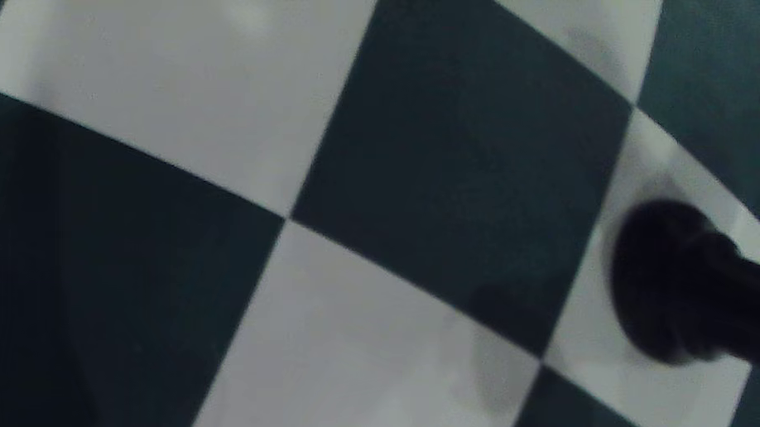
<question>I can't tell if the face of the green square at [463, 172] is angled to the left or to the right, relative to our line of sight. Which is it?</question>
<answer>to the right</answer>
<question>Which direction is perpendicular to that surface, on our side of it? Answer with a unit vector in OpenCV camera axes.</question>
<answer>[0.34, 0.09, -0.94]</answer>
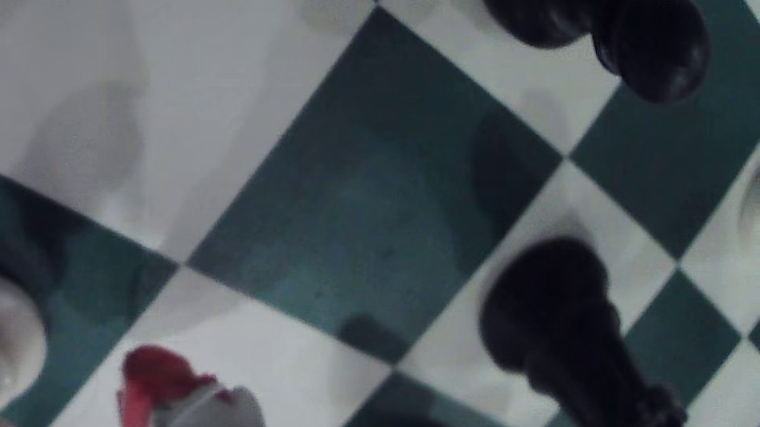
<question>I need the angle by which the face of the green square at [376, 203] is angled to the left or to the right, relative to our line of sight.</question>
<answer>25 degrees to the right</answer>
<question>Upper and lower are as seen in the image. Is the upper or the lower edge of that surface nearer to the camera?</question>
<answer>the upper edge</answer>
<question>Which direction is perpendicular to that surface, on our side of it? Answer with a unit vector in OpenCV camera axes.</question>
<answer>[0.36, 0.53, -0.77]</answer>
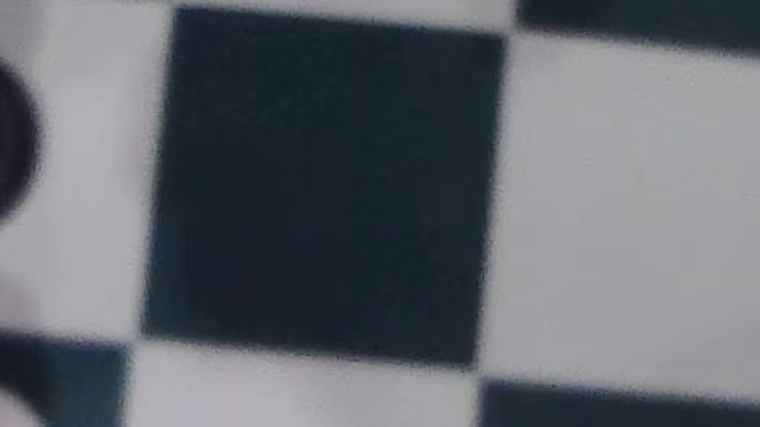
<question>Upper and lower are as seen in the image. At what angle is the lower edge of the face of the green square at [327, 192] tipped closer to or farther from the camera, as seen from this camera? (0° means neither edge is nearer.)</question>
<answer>5 degrees closer to the camera</answer>
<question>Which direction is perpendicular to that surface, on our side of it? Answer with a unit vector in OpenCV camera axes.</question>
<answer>[0.00, -0.08, -1.00]</answer>
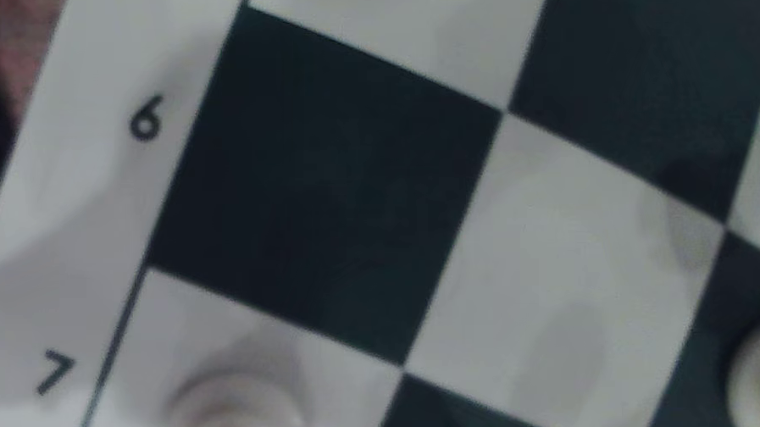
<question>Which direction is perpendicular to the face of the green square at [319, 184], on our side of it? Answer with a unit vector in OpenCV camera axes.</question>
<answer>[0.10, 0.09, -0.99]</answer>
